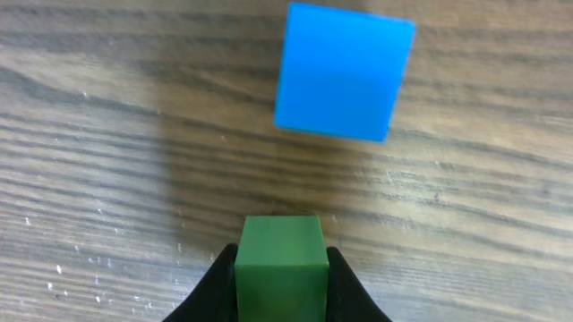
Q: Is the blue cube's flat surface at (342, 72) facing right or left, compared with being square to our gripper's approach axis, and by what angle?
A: 2 degrees left
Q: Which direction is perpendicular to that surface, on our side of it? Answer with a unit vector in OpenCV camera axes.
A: (-0.05, 0.32, -0.95)
